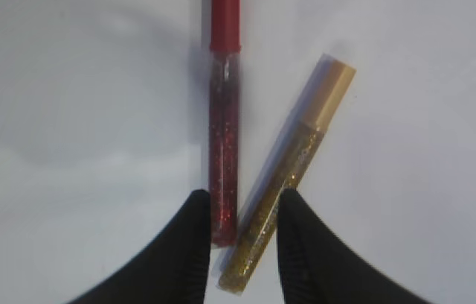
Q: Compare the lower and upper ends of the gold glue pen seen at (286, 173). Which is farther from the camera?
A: lower
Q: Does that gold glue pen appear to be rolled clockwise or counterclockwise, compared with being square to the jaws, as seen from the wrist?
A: clockwise
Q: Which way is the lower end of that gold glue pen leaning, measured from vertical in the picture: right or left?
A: left
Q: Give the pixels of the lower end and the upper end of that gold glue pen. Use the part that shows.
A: (229, 292) and (340, 61)
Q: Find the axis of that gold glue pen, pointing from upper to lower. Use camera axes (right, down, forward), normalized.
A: x=-0.40, y=0.88, z=0.28
